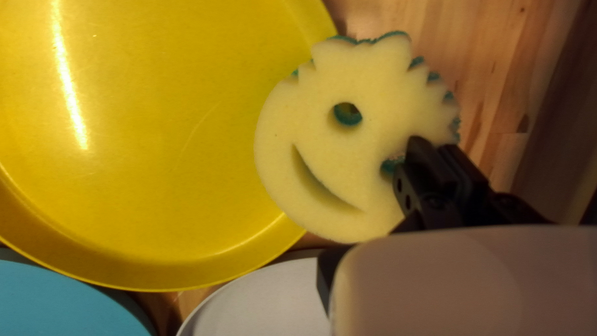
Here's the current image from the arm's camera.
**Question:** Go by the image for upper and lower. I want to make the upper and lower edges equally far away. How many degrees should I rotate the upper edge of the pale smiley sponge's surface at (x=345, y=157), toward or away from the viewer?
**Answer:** Turn it 18 degrees away from the viewer

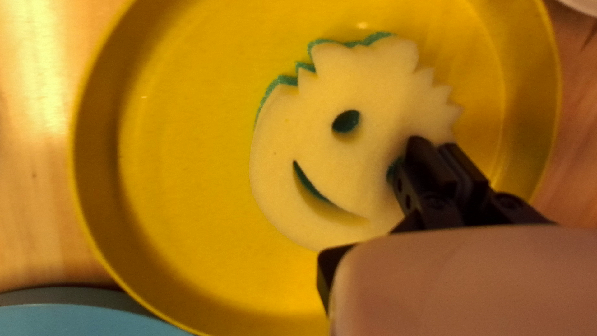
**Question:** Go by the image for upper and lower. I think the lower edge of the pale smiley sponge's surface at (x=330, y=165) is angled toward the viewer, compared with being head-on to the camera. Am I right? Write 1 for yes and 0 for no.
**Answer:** 0

